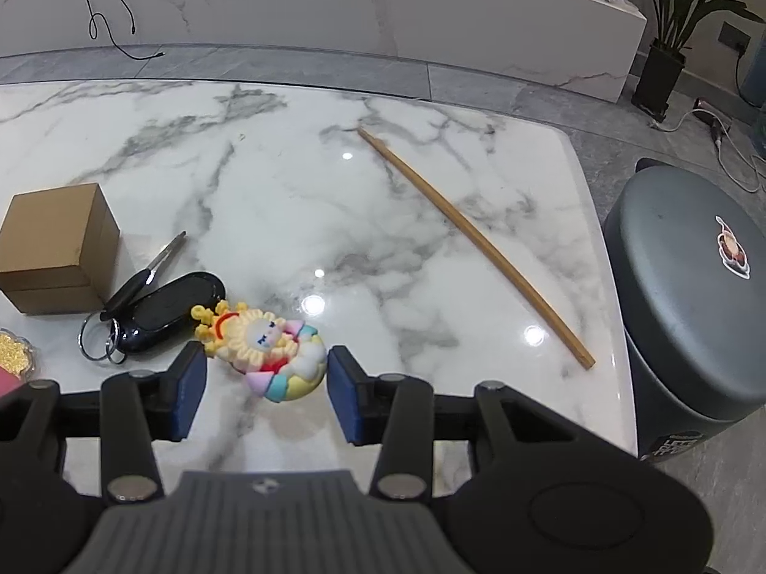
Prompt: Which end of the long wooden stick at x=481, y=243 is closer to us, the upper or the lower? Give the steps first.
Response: Ends: lower x=592, y=366; upper x=359, y=128
Axis, upper to lower (right, down, forward): (0.60, 0.71, -0.37)
Result: Lower

